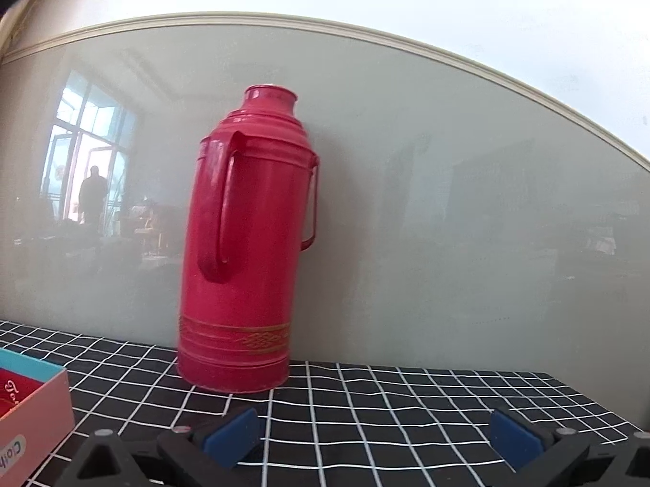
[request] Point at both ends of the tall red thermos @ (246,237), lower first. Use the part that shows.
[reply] (238,393) and (273,85)
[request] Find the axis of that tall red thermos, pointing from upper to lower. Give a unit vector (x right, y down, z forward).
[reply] x=-0.13, y=0.99, z=0.06
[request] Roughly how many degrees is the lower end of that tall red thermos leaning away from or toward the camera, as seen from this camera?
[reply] Away from the camera by 5 deg
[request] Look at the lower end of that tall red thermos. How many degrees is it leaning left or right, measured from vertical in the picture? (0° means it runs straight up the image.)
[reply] Left by 7 deg
